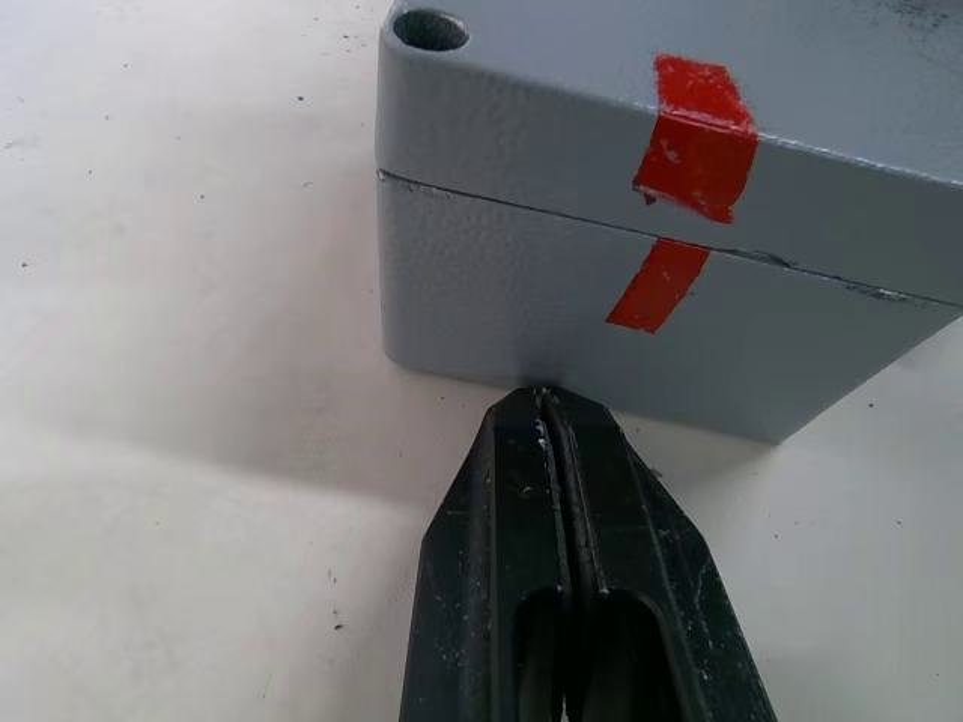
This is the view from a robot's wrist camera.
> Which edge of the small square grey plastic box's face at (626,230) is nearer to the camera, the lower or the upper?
Upper.
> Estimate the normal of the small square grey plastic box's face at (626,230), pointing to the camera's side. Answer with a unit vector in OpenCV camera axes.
[-0.11, 0.78, -0.61]
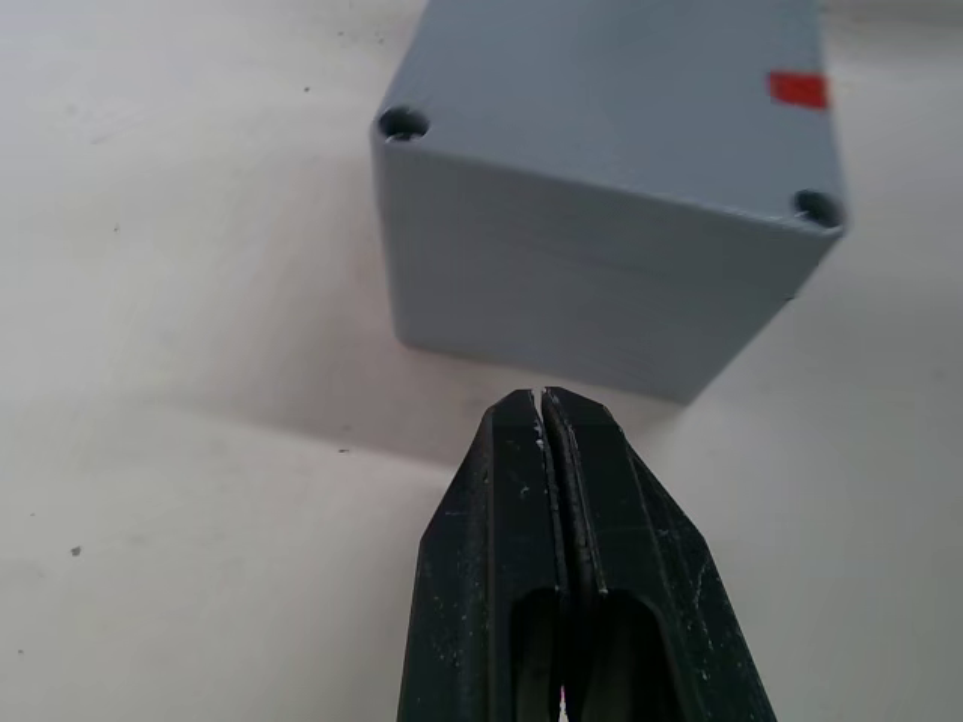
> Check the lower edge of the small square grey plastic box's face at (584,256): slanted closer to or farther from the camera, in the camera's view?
Farther.
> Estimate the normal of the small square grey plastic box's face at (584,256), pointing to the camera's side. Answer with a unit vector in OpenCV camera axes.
[-0.19, 0.84, -0.50]
